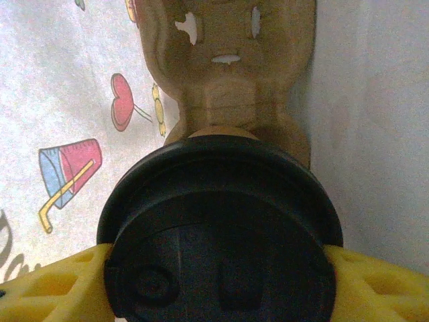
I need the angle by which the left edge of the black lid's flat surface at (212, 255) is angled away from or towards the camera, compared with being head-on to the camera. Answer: away by 4 deg
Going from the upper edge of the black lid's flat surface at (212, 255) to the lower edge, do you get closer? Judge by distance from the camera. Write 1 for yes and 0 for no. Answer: 0
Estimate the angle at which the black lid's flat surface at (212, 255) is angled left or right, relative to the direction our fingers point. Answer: left by 2 deg
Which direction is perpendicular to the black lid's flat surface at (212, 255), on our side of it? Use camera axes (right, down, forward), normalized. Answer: (-0.04, 0.31, -0.95)
